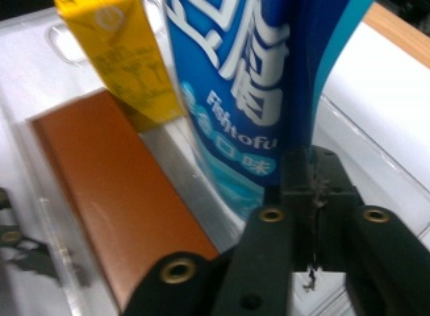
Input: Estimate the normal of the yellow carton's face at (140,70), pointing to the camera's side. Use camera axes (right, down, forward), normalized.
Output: [0.47, 0.72, -0.51]
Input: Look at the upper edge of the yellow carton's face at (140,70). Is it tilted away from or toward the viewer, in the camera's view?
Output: toward
